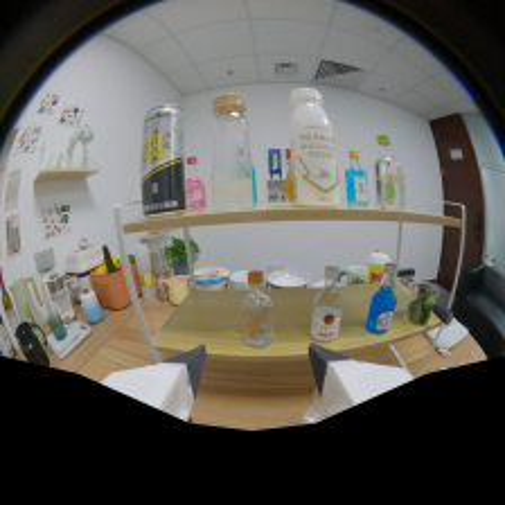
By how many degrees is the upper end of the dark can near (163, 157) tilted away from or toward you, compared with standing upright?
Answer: 0°.
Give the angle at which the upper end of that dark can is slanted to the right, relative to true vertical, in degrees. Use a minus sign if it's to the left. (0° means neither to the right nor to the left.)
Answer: -1
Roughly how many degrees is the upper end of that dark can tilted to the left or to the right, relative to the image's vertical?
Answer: 0°.
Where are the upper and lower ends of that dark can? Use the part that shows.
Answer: (165, 105) and (166, 212)
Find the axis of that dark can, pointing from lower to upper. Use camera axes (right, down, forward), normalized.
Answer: [-0.06, -0.97, -0.25]
